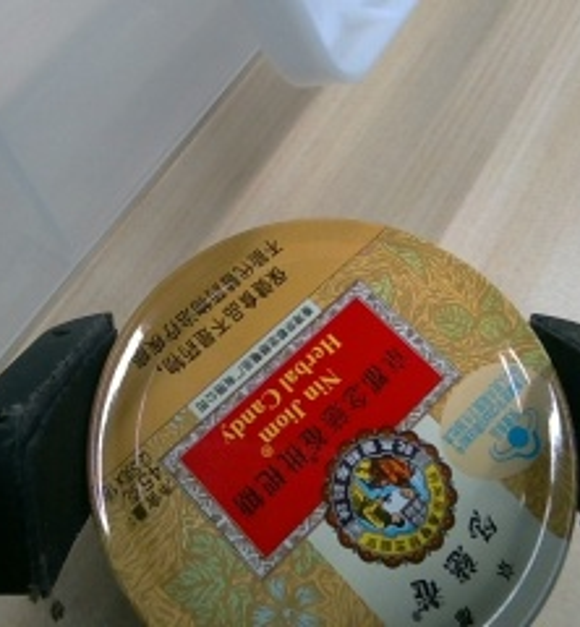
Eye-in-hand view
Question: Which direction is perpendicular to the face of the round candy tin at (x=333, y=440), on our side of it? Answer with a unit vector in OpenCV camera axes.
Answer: [0.05, -0.30, -0.95]

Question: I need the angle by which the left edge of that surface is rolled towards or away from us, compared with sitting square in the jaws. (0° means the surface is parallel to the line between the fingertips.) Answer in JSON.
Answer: {"direction": "towards", "degrees": 1}

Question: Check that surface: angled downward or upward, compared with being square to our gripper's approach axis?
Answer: up

